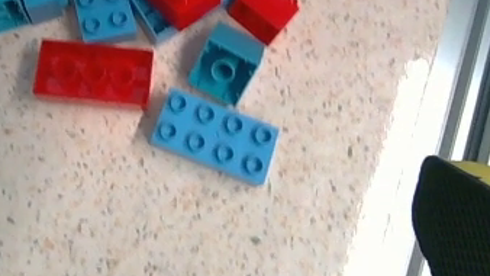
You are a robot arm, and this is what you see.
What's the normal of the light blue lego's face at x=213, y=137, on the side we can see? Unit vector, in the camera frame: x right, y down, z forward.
x=0.19, y=-0.14, z=-0.97

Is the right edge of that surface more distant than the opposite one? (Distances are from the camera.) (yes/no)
Yes

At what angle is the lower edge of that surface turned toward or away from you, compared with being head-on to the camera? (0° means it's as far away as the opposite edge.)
Toward by 8°

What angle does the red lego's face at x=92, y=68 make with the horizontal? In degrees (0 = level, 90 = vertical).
4°

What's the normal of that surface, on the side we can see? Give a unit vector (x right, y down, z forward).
x=0.22, y=-0.07, z=-0.97

